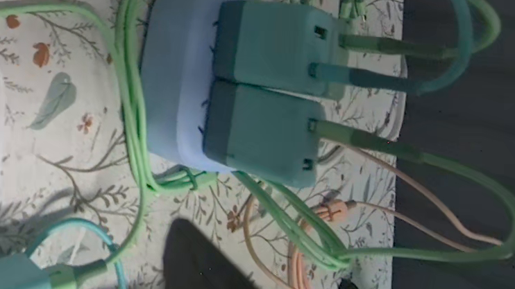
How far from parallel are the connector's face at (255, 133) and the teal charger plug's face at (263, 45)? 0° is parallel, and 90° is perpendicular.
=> 5°
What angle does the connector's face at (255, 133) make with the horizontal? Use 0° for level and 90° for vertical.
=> 89°
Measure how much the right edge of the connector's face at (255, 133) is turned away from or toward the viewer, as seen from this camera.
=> toward by 23°
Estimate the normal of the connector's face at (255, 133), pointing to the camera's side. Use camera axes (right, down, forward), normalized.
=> (-0.38, -0.03, -0.92)
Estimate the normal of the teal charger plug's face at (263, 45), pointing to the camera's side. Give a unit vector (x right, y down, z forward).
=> (-0.41, -0.11, -0.91)
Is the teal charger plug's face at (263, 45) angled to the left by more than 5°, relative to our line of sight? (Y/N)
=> Y
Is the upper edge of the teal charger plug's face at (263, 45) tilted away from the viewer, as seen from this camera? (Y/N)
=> Y
